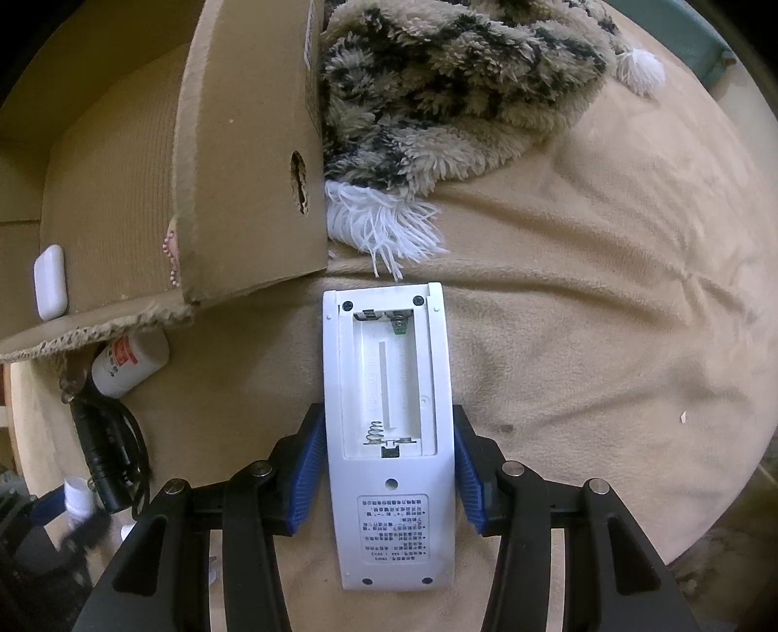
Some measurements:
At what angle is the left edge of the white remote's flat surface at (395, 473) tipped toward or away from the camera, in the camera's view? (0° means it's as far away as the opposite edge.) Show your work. Normal (right, down, forward): (-0.08, -0.27, -0.96)
Result: Away by 3°.
